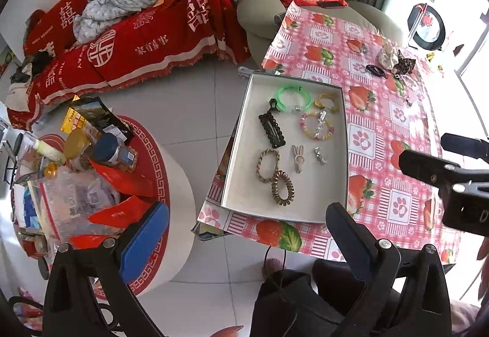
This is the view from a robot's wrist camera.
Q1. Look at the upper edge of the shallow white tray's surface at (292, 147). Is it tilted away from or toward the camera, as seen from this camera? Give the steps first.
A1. Normal (right, down, forward): x=-0.07, y=-0.29, z=-0.96
Result: away

